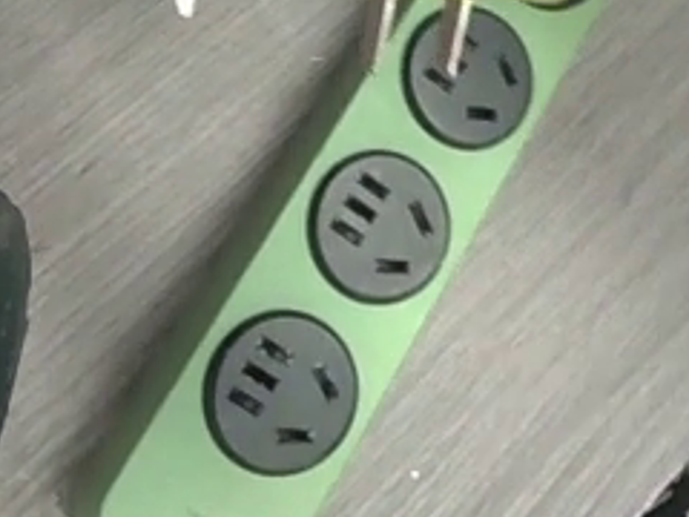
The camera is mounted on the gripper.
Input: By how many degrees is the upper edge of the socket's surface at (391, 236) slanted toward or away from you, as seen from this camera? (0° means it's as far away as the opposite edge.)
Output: 3 degrees away.
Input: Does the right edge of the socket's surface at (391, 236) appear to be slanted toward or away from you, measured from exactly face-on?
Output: Away.
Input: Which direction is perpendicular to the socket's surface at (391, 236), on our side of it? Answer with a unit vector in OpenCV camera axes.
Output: [0.36, -0.04, -0.93]
